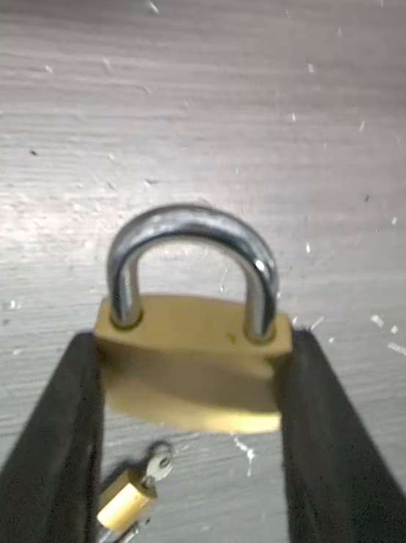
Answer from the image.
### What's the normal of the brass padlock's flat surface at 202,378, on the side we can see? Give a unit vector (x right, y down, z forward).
[-0.04, 0.56, -0.83]

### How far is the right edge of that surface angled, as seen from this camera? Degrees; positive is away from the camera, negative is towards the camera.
-3

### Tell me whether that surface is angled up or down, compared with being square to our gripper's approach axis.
up

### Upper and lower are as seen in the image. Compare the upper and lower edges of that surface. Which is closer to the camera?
the upper edge

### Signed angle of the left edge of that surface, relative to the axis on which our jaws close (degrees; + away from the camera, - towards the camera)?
4

